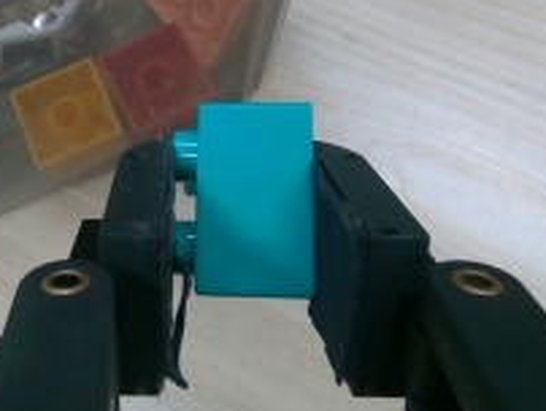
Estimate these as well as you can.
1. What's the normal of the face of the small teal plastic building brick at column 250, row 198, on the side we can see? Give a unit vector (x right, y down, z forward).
[0.11, -0.17, -0.98]
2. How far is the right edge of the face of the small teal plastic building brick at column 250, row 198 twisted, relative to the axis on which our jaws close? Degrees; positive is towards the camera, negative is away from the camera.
3
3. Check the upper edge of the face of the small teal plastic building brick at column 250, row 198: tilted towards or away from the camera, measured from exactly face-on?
Away from the camera.
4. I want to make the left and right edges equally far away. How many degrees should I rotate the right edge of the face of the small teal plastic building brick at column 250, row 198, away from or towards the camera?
Turn it 4 degrees towards the camera.
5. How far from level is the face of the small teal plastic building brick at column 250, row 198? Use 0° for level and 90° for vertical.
7 degrees.
